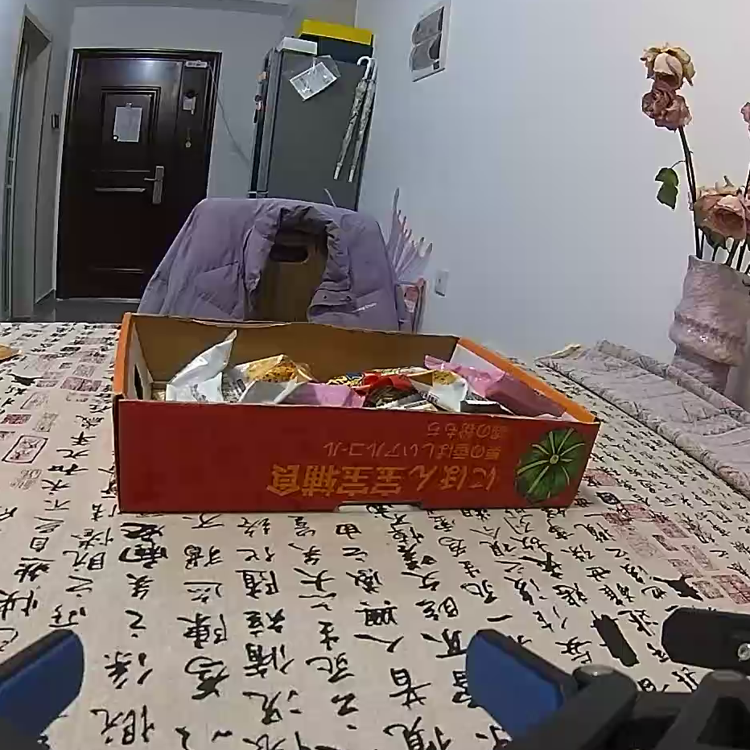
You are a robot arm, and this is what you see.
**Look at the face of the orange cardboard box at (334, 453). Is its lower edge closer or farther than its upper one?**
farther

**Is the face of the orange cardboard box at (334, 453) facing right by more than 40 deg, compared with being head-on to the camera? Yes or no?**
no

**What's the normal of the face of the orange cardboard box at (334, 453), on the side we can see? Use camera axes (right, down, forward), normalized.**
x=0.34, y=0.36, z=-0.87

